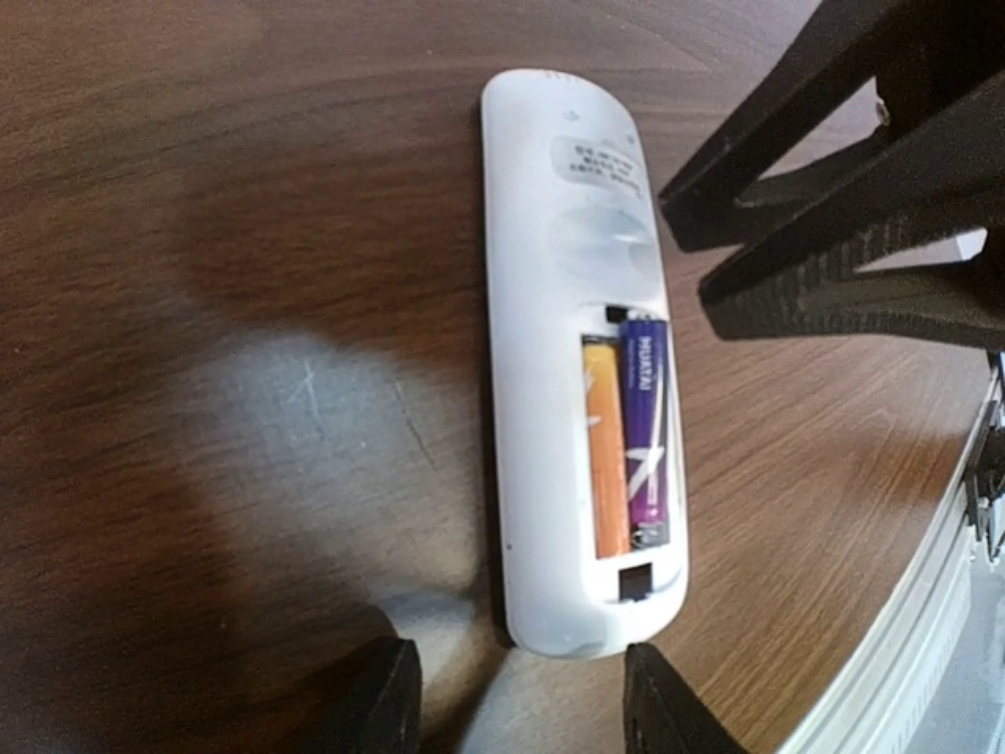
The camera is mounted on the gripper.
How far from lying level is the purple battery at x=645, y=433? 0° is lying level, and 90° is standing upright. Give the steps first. Ends: upper x=641, y=318; lower x=646, y=548
Axis, lower to upper (right, down, forward): [-0.02, -1.00, 0.08]
Up: [0.48, -0.18, -0.86]
Result: 6°
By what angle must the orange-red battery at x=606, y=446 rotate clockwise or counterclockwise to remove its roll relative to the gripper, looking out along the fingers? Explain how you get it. Ends: upper x=597, y=337; lower x=613, y=556
Axis, lower to upper (right, down, forward): [-0.05, -0.98, 0.18]
Fingers: [0.03, -0.38, 0.92]
Result: turn it 4° clockwise
